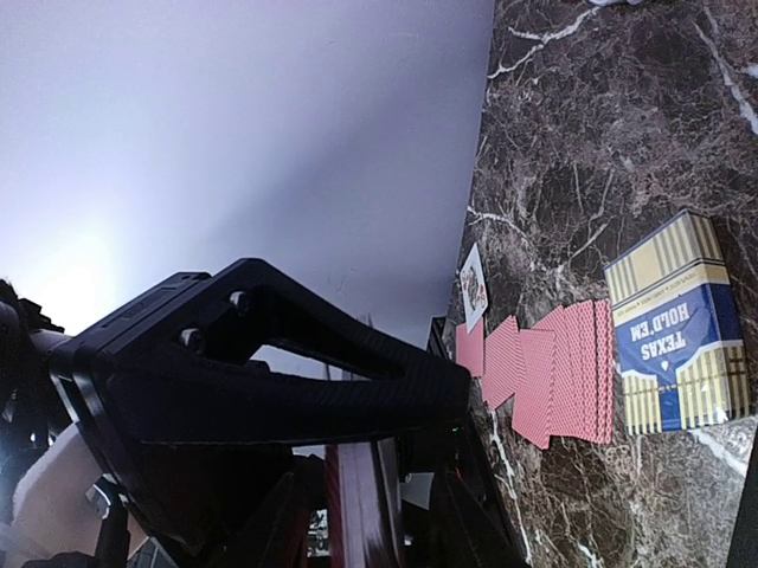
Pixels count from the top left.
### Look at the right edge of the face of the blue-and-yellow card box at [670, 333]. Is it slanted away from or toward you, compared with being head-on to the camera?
toward me

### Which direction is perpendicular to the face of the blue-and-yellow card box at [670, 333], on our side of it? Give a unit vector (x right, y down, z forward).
[-0.99, -0.05, -0.14]

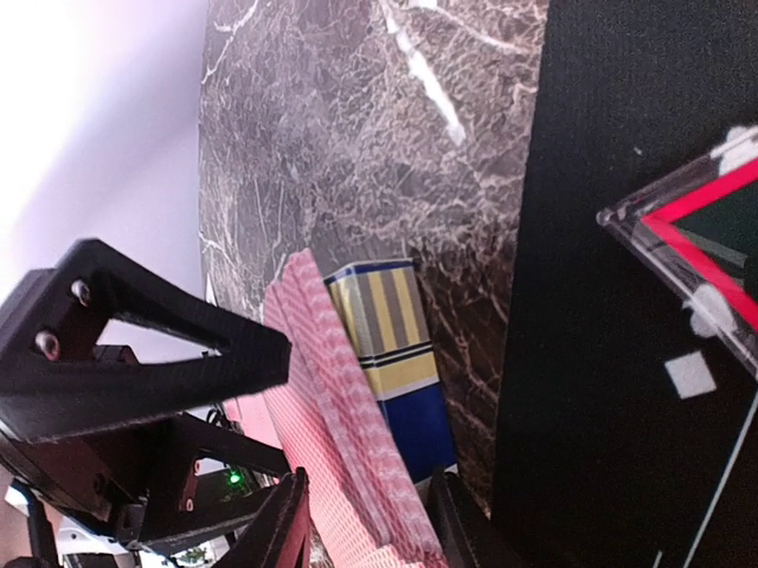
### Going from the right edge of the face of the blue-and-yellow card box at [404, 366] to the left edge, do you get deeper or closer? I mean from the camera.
closer

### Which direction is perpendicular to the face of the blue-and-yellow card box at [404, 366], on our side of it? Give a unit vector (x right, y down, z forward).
[0.50, -0.21, -0.84]

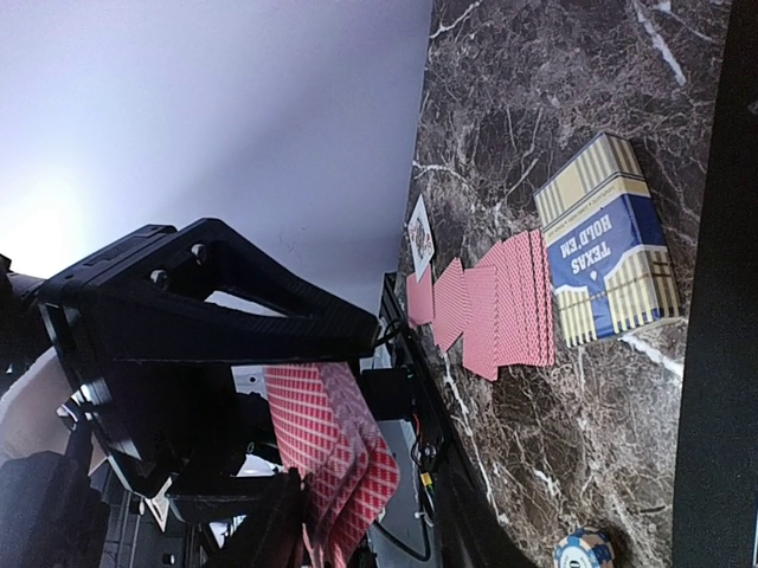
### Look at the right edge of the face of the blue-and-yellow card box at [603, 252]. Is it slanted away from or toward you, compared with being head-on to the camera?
toward me

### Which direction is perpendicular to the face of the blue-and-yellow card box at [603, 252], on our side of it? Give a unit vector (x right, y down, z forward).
[-0.97, 0.01, -0.24]

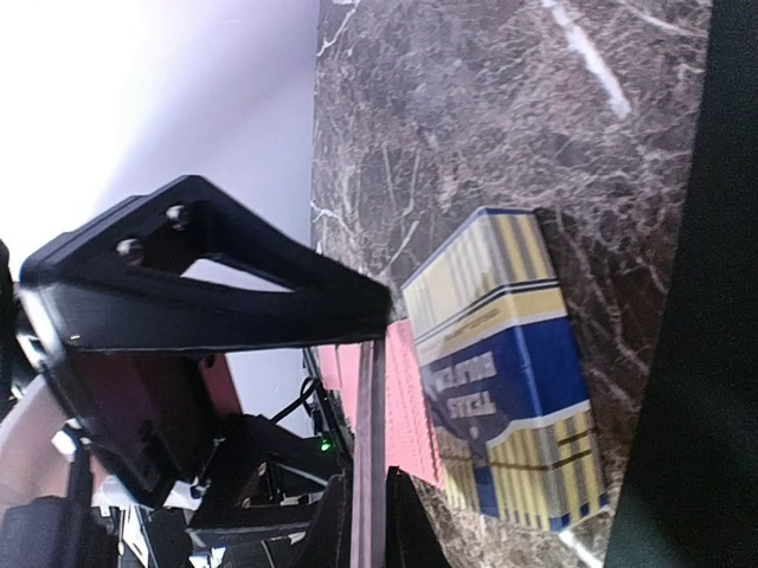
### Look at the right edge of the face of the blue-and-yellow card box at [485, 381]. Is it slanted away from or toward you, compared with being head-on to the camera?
toward me

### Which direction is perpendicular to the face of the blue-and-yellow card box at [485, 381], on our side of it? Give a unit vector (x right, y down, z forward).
[-0.93, 0.09, -0.35]

